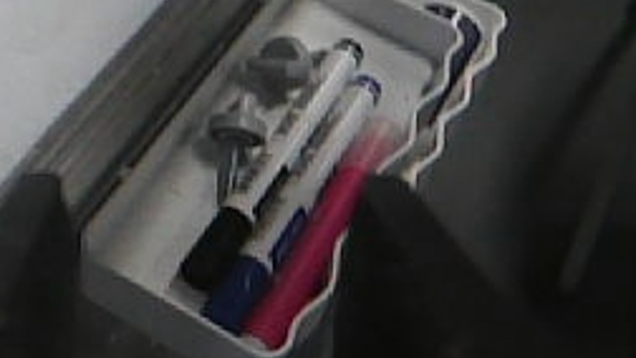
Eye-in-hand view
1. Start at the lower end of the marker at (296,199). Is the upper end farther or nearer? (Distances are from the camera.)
Farther
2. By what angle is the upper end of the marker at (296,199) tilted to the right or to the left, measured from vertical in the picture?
To the right by 32°
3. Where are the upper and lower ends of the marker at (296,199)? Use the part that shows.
(373,78) and (216,324)
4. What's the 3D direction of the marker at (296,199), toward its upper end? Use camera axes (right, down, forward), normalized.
[0.42, -0.64, 0.64]
